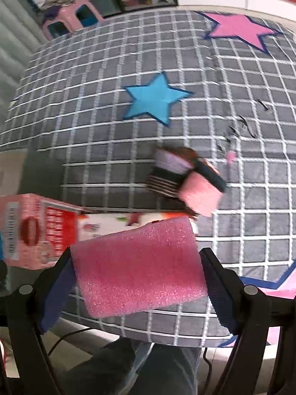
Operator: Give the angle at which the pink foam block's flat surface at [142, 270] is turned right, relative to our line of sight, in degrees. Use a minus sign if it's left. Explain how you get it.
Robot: Normal (right, down, forward): x=-0.07, y=-0.18, z=-0.98
Result: -5
